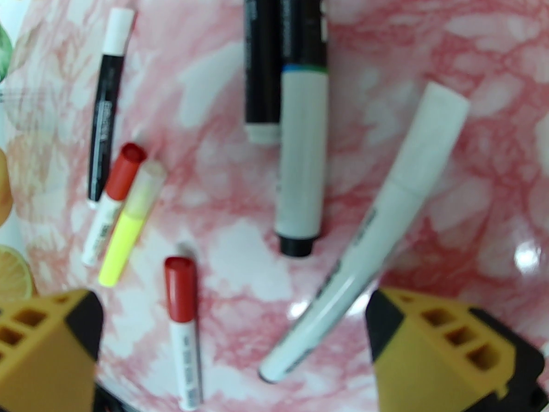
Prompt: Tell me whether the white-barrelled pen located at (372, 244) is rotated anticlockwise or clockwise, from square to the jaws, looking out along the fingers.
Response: Clockwise

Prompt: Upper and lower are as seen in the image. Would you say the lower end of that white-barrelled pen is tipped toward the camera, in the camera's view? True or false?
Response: False

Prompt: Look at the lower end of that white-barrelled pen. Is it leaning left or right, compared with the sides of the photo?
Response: Left

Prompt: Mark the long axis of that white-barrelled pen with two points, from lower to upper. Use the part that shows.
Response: (264, 380) and (449, 89)

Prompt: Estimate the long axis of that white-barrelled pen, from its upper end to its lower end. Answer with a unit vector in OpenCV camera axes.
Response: [-0.38, 0.83, 0.41]

